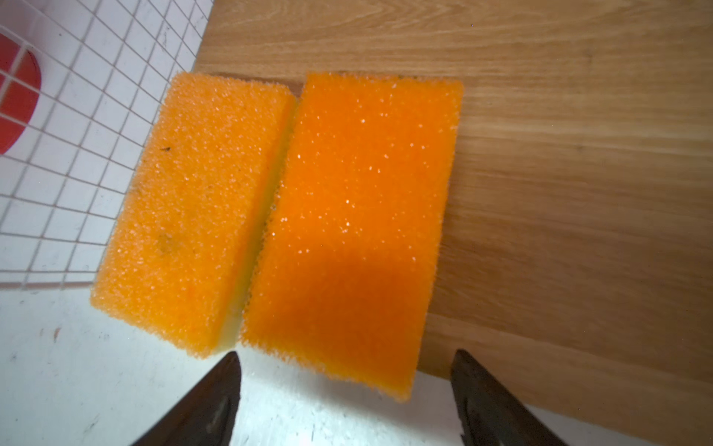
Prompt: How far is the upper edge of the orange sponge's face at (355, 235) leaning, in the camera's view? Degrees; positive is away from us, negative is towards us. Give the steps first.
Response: Normal (right, down, forward): [-0.14, -0.16, -0.98]
Result: 6

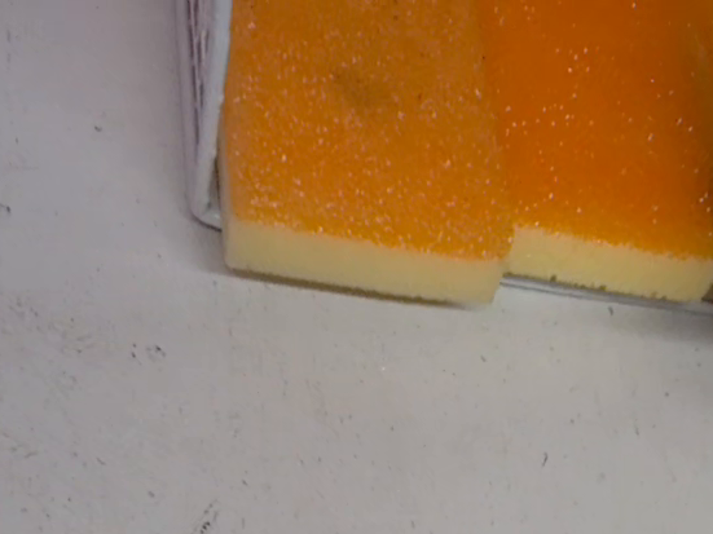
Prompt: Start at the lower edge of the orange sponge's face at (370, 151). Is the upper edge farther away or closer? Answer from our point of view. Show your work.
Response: Normal (right, down, forward): [0.26, -0.63, -0.73]
Result: farther away

